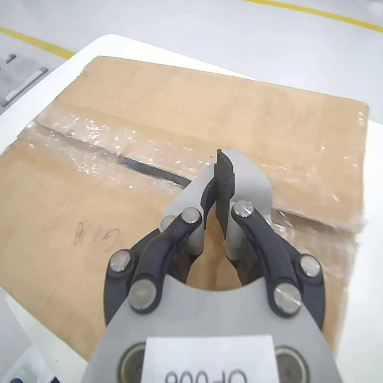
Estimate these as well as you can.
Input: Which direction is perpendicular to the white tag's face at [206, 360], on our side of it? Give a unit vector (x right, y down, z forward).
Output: (-0.08, -0.67, -0.74)
